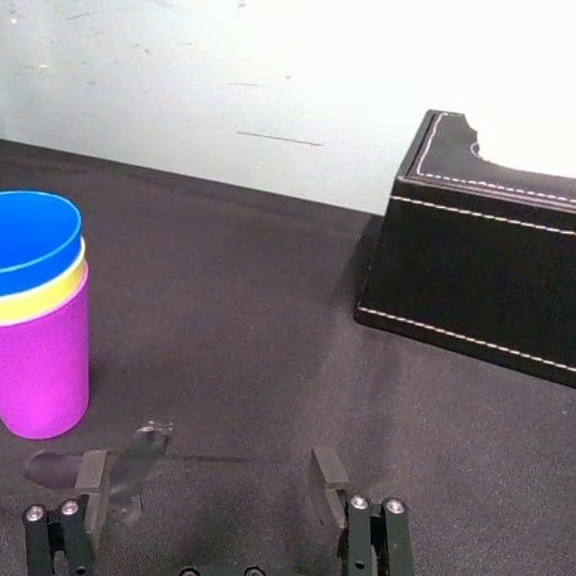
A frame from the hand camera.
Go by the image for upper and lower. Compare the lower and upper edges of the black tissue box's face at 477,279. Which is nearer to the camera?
the upper edge

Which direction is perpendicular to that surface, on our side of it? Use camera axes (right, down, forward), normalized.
x=-0.33, y=0.53, z=-0.78

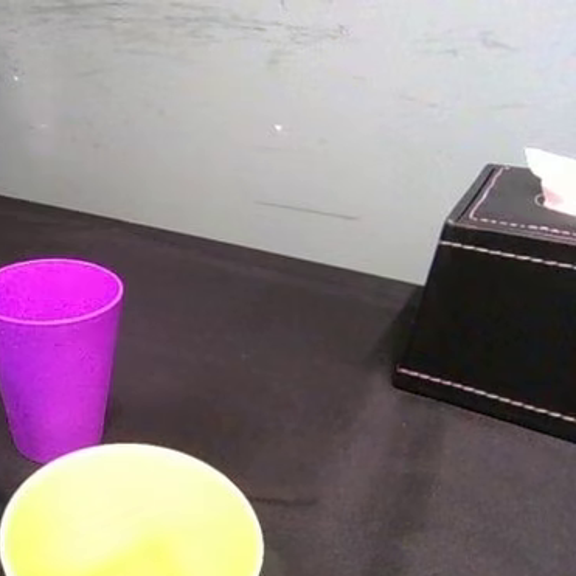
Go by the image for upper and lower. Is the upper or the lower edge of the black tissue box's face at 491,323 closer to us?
the upper edge

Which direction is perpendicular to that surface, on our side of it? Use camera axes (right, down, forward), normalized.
x=-0.36, y=0.35, z=-0.86

